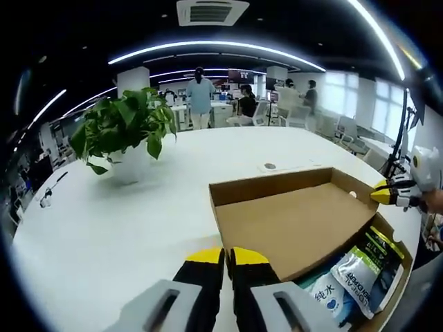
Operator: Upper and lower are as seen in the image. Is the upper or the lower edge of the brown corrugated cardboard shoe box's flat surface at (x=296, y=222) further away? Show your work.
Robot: Normal (right, down, forward): x=-0.04, y=-0.93, z=-0.38
Result: Upper
